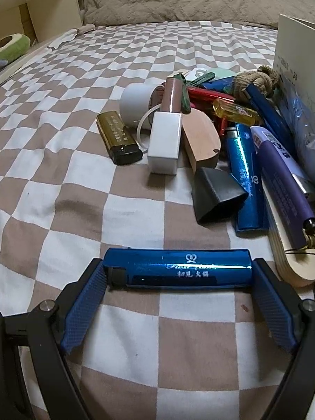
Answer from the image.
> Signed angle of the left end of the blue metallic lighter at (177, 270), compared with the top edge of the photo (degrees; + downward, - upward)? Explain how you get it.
Ends: left (102, 264); right (252, 270)
Result: -2
